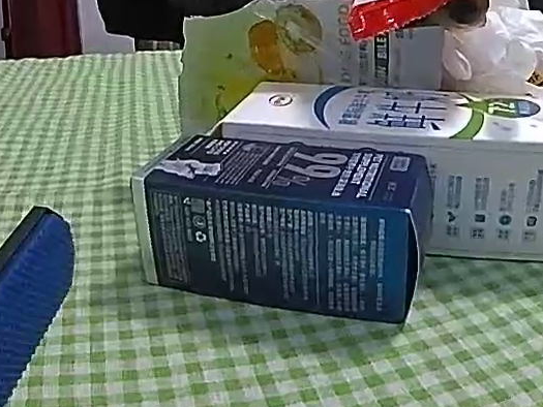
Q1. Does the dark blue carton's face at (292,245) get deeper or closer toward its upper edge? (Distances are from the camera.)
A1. Closer

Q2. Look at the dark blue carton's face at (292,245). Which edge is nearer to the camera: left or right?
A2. Right

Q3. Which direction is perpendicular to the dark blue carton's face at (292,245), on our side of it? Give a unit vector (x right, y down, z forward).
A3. x=-0.32, y=0.42, z=-0.85

